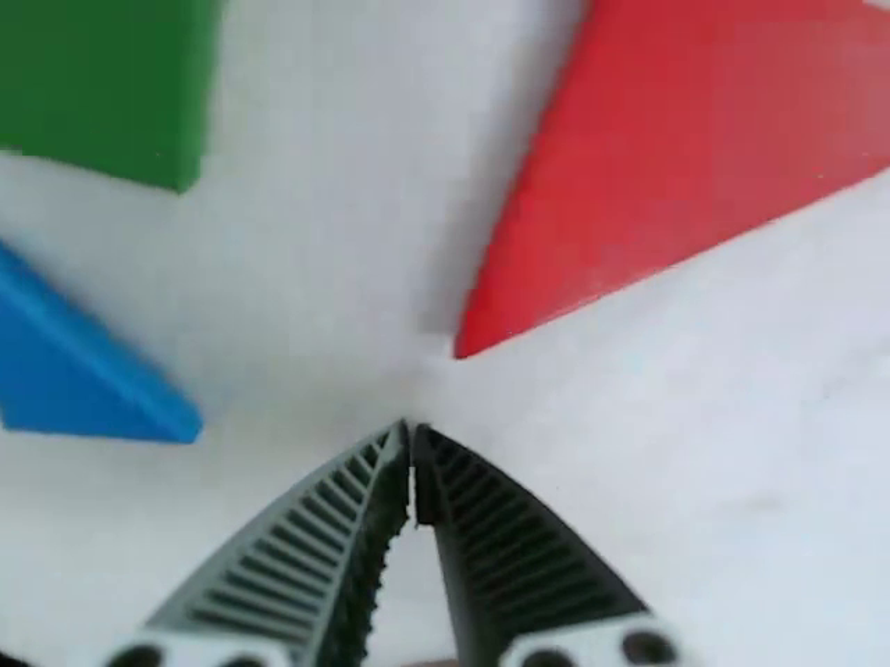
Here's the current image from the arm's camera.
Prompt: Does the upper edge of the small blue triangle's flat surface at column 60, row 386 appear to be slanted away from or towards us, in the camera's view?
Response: Towards us.

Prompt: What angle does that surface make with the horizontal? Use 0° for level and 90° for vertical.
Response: 3°.

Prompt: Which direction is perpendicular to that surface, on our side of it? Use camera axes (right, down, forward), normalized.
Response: [-0.01, 0.42, -0.91]

